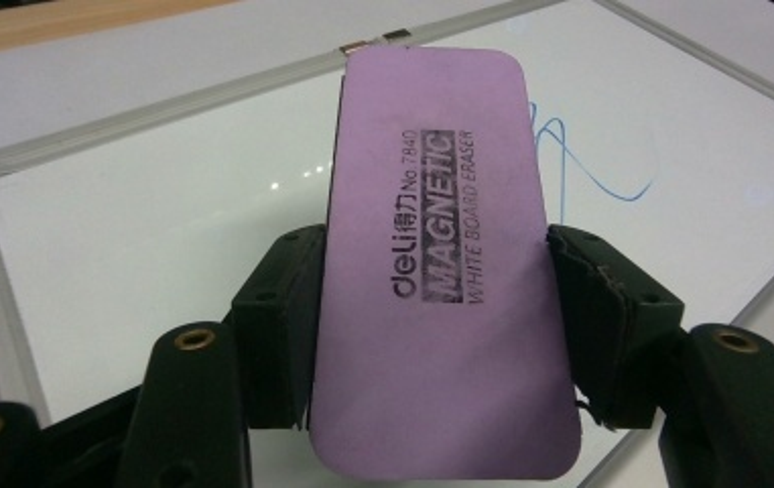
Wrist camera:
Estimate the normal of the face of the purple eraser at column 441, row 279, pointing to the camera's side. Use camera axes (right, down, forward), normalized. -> [0.03, -0.40, -0.91]
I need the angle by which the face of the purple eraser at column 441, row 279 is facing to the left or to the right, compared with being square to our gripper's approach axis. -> 3 deg right.
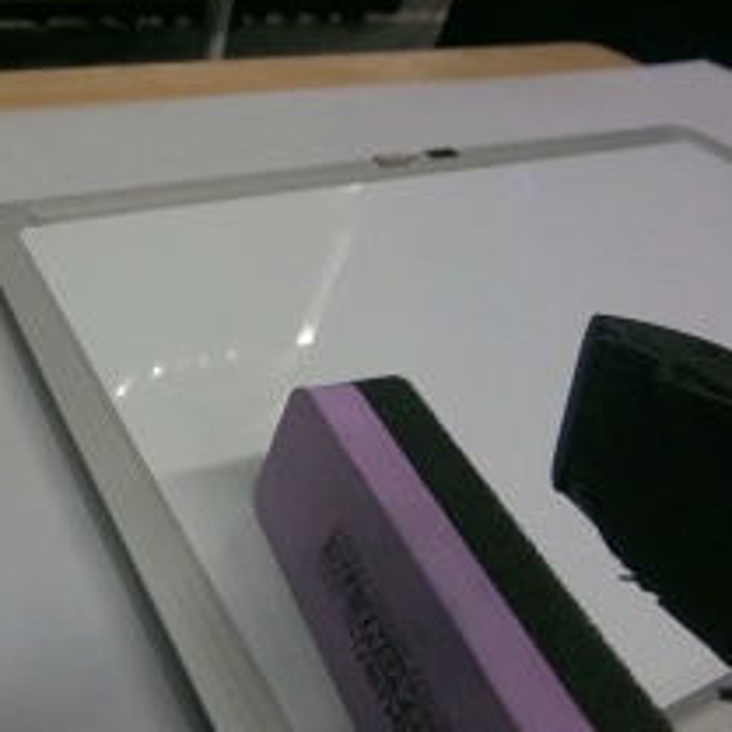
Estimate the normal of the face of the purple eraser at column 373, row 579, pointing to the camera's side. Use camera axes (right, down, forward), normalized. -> [-0.83, 0.07, -0.56]
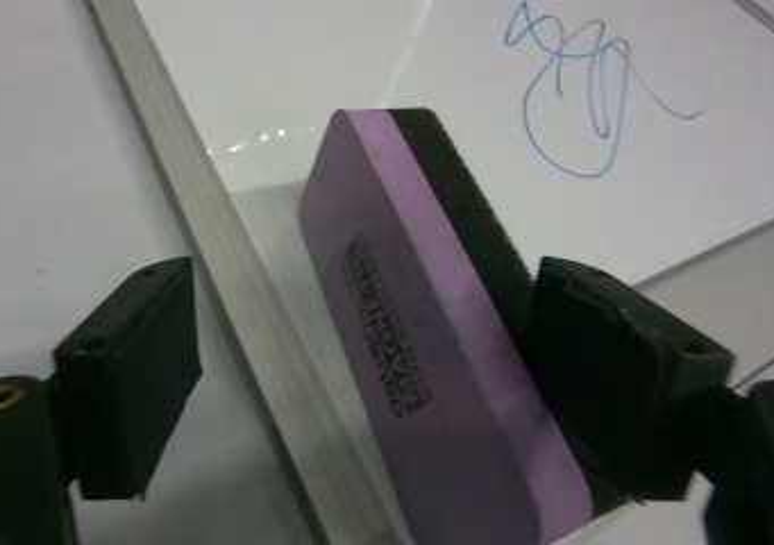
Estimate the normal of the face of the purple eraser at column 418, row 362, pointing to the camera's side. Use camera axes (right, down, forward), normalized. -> [-0.82, 0.11, -0.56]
